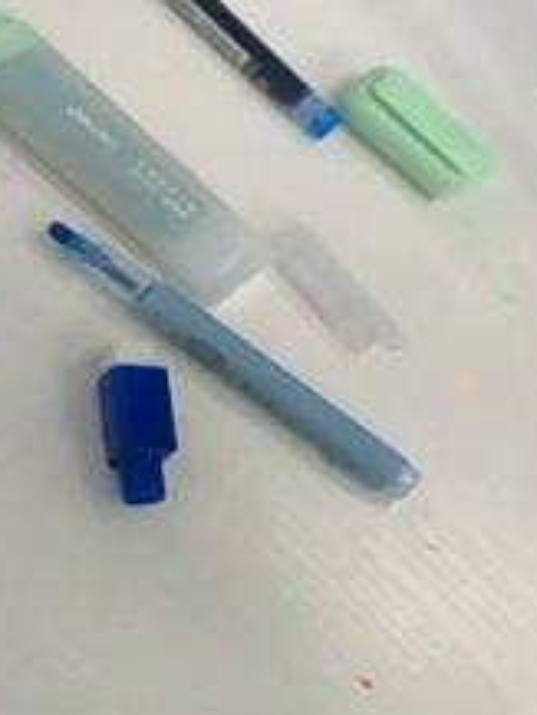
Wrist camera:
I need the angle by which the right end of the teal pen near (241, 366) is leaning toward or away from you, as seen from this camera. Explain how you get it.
Ends: right (409, 490); left (50, 226)
Axis, left to right (right, down, forward): [0.76, 0.65, 0.01]
Result: 0 degrees.
